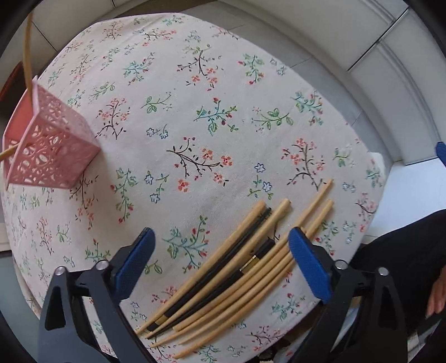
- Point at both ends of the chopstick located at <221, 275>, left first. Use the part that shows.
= <145, 338> and <288, 199>
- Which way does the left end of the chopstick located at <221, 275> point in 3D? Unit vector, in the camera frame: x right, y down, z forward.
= (-0.67, 0.73, -0.14)
